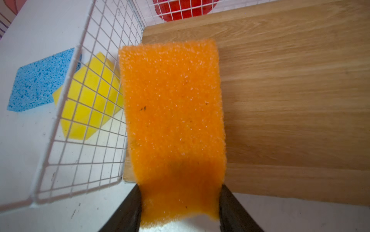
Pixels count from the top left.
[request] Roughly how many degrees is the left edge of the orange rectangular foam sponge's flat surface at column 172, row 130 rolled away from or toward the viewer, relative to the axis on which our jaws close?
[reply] 0°
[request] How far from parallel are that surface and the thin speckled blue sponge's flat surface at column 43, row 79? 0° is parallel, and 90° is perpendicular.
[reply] 20°
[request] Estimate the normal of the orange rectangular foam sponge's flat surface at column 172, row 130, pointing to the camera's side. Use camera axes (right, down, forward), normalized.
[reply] (0.06, -0.01, -1.00)
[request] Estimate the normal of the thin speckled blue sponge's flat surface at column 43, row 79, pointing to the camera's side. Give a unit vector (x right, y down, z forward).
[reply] (-0.16, -0.27, -0.95)
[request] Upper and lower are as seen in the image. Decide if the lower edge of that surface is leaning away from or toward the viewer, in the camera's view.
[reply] toward
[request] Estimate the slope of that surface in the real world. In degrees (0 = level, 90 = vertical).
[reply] 1°
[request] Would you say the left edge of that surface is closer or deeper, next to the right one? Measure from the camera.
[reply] deeper
